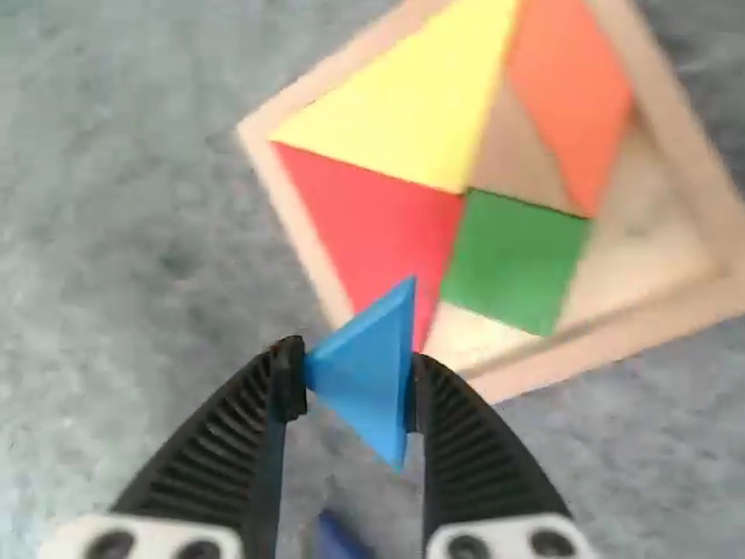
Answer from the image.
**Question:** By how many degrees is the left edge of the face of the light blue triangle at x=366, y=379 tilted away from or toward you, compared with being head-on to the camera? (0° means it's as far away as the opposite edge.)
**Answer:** 13 deg away

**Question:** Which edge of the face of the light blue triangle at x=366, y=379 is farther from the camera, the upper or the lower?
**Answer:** lower

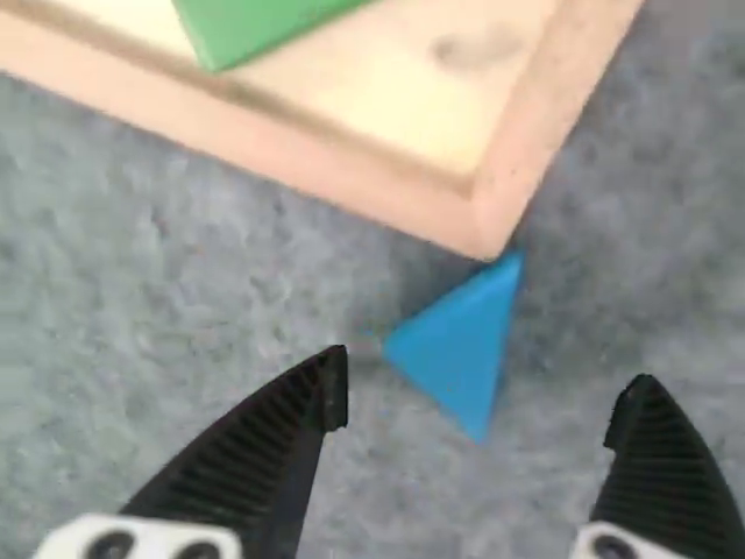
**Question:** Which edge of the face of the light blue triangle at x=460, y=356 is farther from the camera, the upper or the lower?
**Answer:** lower

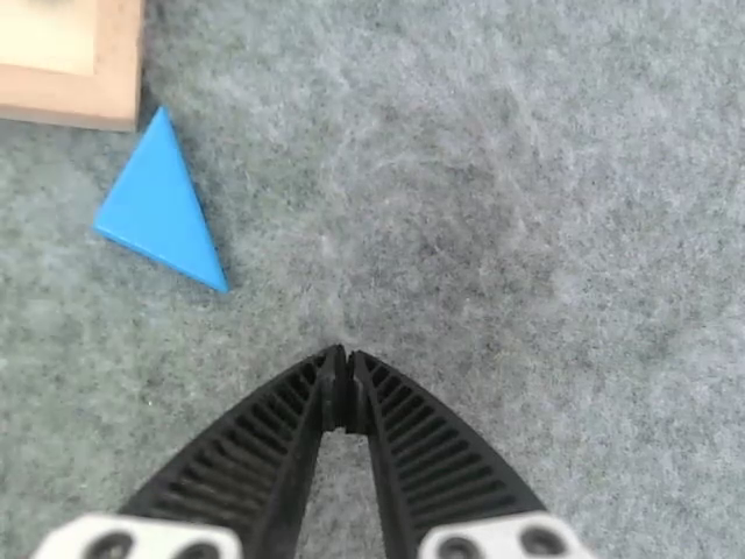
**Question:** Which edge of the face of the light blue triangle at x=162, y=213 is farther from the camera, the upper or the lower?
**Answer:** upper

